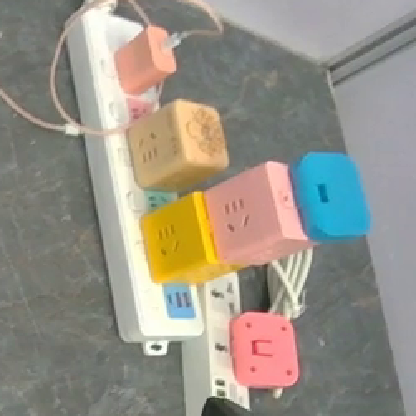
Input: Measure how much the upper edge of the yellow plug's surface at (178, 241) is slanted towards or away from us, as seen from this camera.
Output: 4° away
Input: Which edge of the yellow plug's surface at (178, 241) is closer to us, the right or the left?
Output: right
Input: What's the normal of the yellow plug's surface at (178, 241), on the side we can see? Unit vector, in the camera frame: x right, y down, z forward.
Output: x=-0.61, y=-0.09, z=-0.79
